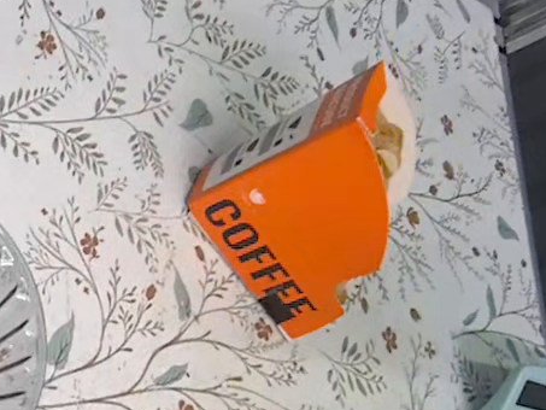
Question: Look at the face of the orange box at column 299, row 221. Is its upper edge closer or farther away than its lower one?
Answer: Closer.

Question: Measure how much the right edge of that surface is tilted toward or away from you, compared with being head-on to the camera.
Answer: Toward by 20°.

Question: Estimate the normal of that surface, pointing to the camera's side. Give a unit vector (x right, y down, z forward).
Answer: [-0.29, 0.57, -0.76]

